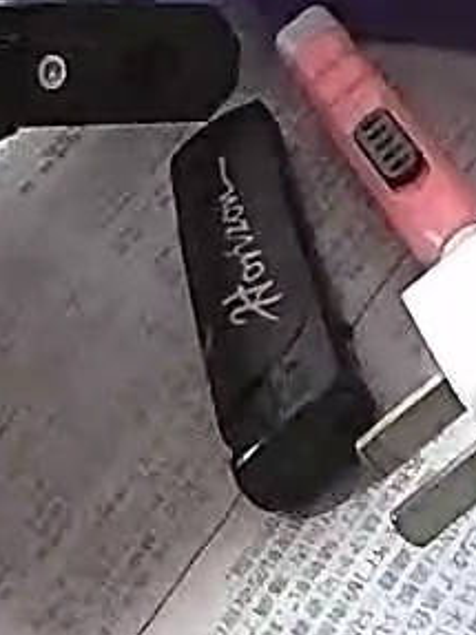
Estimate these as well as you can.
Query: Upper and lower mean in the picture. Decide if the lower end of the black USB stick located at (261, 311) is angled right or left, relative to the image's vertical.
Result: Right
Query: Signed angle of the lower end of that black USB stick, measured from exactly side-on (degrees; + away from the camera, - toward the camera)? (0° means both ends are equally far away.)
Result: -54
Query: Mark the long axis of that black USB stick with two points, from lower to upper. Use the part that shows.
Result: (319, 509) and (218, 109)
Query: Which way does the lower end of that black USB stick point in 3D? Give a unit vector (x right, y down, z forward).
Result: (0.15, 0.58, -0.80)
